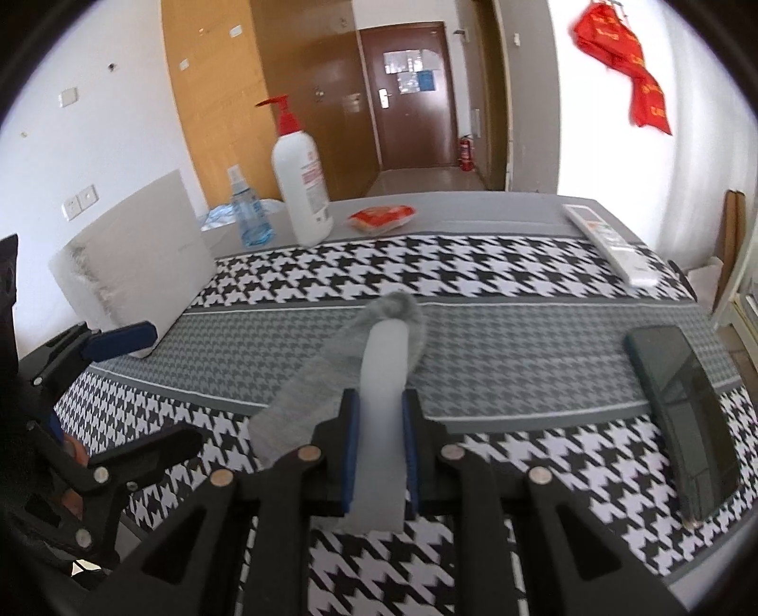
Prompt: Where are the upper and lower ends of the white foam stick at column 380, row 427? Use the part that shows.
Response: column 385, row 319 and column 374, row 535

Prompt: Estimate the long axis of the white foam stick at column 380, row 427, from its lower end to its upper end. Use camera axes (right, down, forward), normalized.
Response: [0.05, -0.69, 0.73]

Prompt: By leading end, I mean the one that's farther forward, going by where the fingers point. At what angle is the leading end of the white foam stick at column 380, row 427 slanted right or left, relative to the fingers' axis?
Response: 3 degrees right.

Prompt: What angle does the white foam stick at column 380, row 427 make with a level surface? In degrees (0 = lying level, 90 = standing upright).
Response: 3 degrees.

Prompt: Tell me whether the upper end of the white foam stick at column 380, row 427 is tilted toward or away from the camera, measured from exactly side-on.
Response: Away.

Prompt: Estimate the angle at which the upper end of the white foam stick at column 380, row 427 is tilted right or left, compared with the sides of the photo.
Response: 3 degrees right.

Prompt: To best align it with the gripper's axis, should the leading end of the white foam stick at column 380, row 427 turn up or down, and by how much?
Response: Turn it 31 degrees down.

